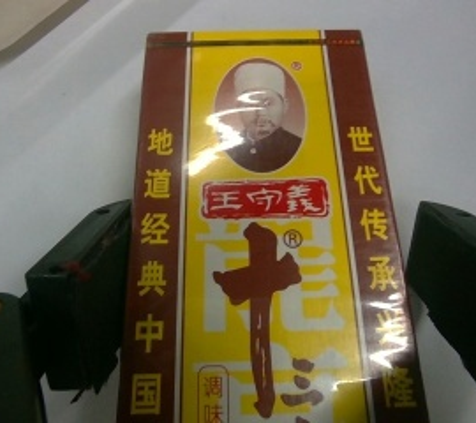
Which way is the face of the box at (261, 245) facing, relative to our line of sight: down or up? up
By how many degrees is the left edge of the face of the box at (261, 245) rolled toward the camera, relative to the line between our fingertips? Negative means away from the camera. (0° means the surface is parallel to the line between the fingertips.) 0
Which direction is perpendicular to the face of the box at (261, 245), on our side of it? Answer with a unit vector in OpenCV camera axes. (0.00, -0.36, -0.93)
